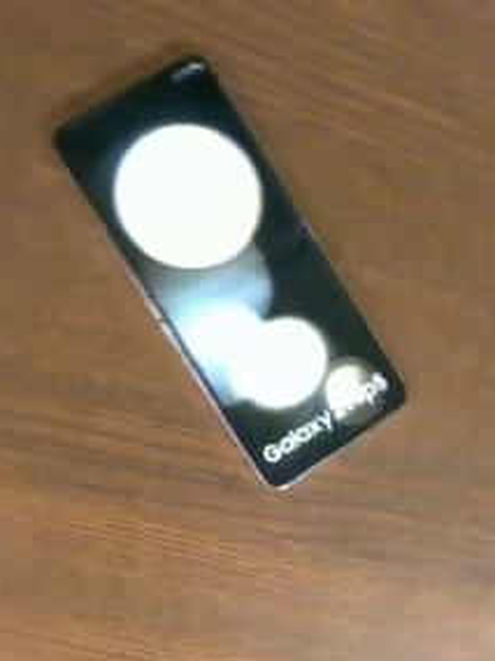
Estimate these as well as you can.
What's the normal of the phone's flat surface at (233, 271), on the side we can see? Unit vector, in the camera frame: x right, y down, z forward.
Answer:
x=0.13, y=-0.09, z=-0.99
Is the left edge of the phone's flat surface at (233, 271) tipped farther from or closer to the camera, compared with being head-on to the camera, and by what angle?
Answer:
Closer by 7 deg.
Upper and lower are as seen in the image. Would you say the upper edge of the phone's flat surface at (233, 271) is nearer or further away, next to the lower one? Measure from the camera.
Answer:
Further away.
